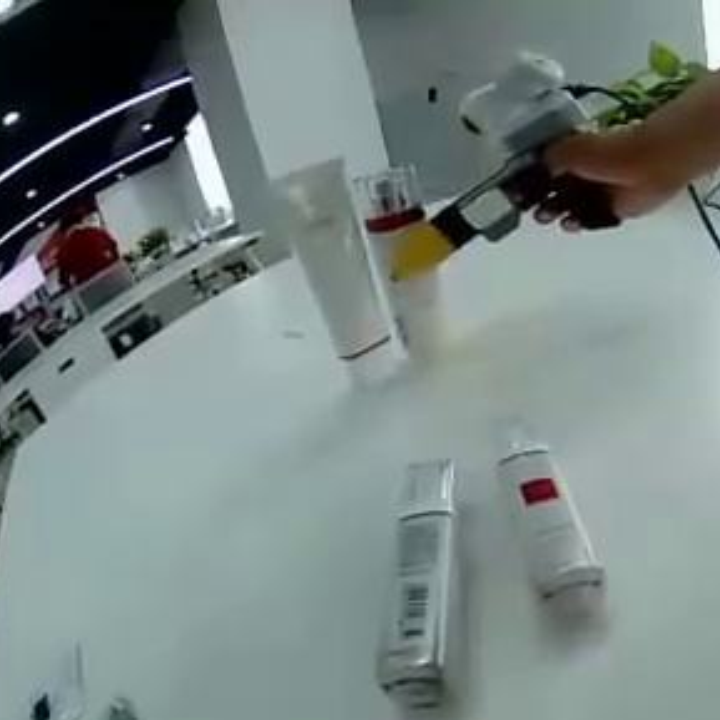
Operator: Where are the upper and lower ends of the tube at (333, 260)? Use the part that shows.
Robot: (294, 171) and (374, 352)
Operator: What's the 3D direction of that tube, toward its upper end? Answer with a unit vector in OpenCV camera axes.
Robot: [-0.40, -0.85, -0.33]
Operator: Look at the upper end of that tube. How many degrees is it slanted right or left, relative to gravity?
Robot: Left by 6 degrees.
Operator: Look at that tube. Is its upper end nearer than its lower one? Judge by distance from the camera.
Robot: Yes.
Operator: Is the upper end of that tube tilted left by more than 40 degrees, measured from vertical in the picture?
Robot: No.
